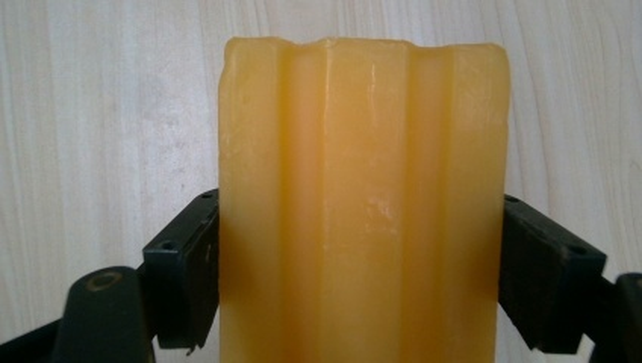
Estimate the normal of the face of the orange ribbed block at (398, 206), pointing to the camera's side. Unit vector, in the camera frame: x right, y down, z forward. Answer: [0.07, 0.02, -1.00]
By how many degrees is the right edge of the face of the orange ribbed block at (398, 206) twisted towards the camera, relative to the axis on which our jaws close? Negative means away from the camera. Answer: -4
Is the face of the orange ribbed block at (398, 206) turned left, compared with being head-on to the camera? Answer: nope
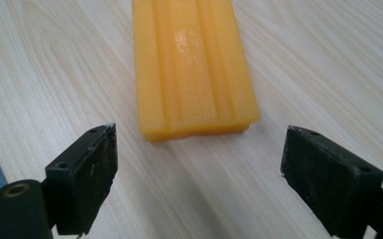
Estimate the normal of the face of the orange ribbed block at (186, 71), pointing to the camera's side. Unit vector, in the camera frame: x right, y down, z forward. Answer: [0.07, -0.30, -0.95]
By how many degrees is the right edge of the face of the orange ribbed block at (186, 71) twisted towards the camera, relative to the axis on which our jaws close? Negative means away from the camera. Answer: 0
